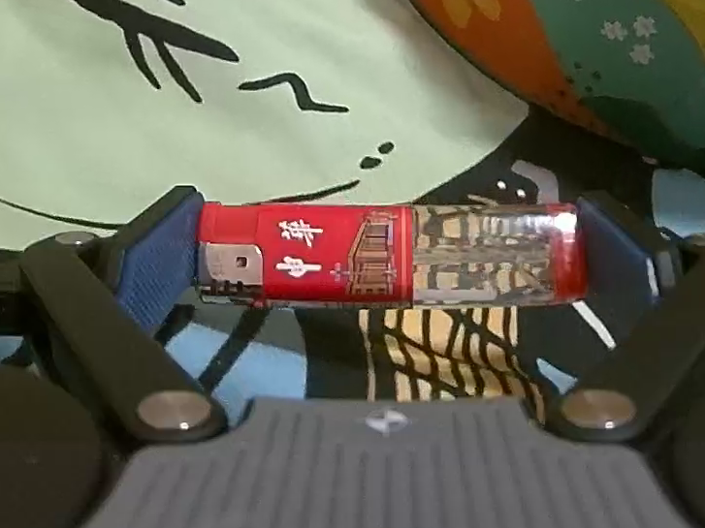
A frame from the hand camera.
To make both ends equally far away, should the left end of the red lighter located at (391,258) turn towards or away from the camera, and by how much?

0 degrees

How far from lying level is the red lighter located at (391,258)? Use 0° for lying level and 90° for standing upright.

14 degrees

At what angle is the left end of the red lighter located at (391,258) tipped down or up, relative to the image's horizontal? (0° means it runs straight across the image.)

up by 1 degree

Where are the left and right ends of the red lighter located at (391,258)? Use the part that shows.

(197,250) and (585,255)

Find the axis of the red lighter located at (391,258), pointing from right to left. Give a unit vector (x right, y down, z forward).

x=-1.00, y=-0.02, z=0.06

